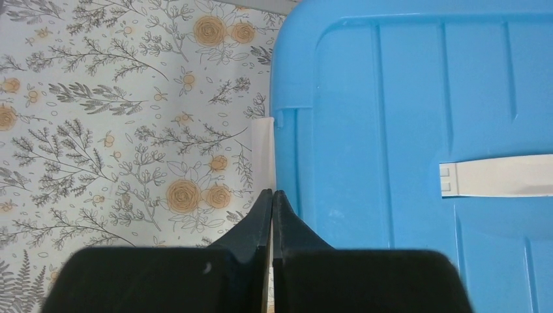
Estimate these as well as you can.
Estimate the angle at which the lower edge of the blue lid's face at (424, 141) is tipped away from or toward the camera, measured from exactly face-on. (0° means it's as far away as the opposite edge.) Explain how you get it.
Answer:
Normal (right, down, forward): (0.05, -0.07, -1.00)
Result: 8 degrees toward
